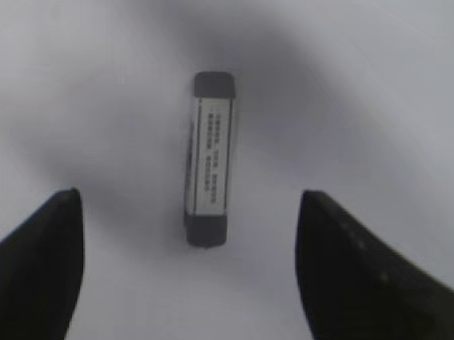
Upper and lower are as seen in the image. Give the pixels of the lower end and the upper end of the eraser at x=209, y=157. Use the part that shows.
x=203, y=247 and x=216, y=71

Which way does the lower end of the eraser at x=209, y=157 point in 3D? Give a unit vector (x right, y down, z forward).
[-0.08, 0.96, 0.25]

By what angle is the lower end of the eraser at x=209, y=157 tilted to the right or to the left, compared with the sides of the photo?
Left by 4°.

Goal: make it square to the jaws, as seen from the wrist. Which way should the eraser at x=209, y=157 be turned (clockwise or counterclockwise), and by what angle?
Turn it CCW by 3°.

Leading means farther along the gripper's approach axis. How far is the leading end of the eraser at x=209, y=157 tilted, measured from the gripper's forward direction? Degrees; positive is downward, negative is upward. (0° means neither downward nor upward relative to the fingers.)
-75

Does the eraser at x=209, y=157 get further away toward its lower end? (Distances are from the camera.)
Yes.

